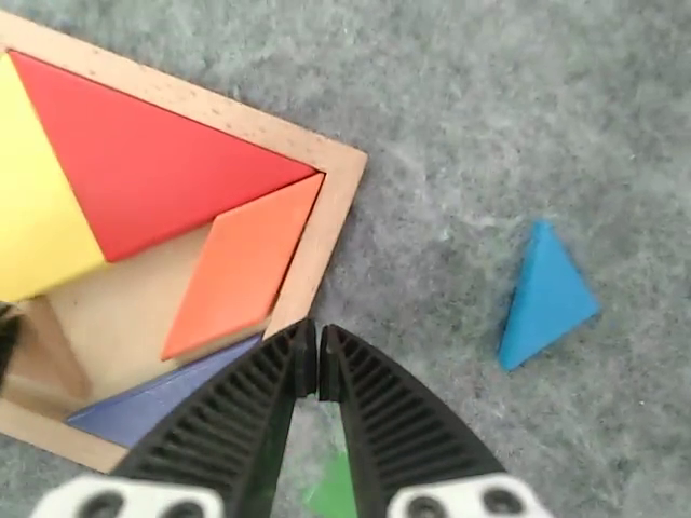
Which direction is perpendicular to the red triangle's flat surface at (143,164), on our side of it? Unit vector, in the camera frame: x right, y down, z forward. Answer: [-0.02, 0.05, -1.00]
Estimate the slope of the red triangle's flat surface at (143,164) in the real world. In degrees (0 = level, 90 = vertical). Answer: 0°.
